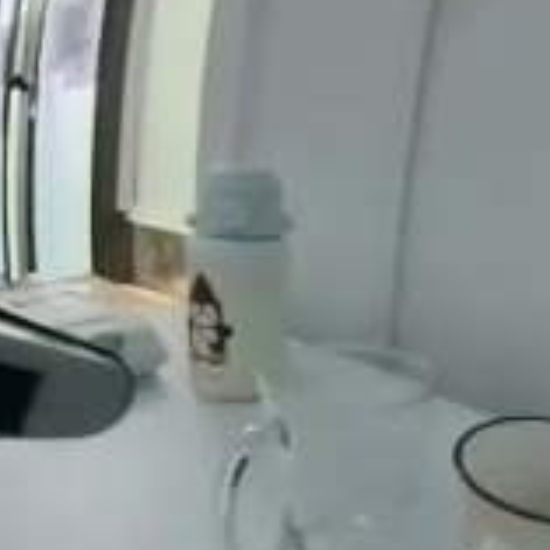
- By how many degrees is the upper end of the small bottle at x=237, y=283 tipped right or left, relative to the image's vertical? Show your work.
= Ends: upper x=243, y=167; lower x=237, y=397
Result: right by 2 deg
